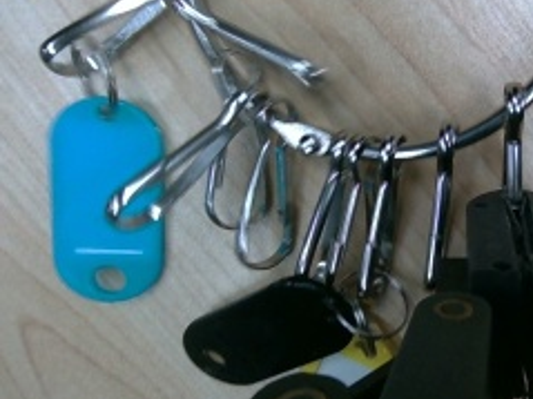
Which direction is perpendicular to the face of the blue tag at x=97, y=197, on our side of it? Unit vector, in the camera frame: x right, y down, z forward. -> (-0.34, 0.18, -0.92)
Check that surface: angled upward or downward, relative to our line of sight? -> Down.
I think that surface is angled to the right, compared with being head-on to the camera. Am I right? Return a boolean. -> False
